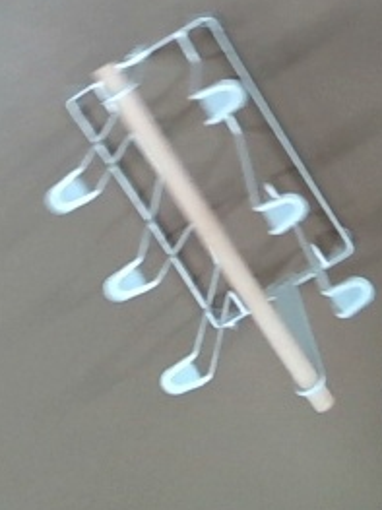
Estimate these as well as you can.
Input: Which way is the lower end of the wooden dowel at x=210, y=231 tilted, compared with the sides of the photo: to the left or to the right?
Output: right
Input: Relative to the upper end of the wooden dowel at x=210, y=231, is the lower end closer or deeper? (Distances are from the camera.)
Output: deeper
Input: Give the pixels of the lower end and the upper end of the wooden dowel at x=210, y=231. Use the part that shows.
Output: x=327, y=409 and x=103, y=66
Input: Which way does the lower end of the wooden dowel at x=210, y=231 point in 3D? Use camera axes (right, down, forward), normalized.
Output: [0.54, 0.79, 0.29]
